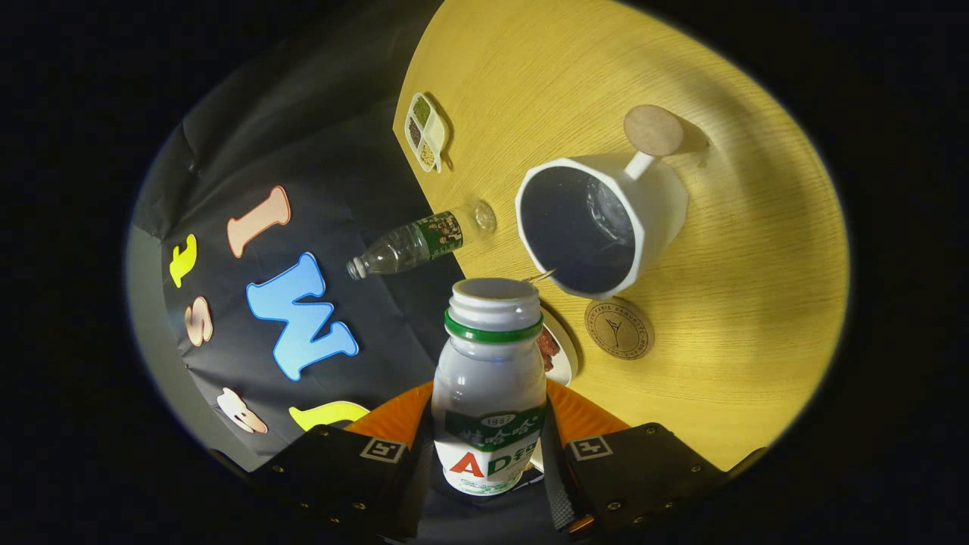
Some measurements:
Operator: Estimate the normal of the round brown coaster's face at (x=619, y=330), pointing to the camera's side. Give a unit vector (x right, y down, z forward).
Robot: x=-0.81, y=0.45, z=-0.38
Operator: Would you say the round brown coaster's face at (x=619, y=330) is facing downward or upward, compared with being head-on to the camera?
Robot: downward
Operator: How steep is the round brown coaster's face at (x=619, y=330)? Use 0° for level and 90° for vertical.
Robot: 2°
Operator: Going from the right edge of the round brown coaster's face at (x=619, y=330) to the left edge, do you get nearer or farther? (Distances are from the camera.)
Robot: farther
